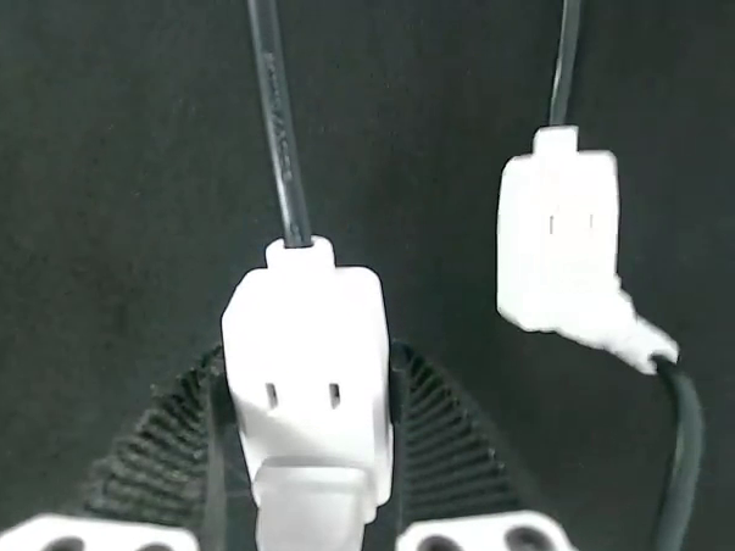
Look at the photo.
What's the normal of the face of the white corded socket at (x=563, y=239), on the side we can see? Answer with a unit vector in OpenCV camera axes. (0.04, 0.08, -1.00)
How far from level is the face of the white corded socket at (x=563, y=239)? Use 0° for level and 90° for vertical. 9 degrees.
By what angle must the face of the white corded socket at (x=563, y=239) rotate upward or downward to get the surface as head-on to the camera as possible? Turn it 1 degree up.
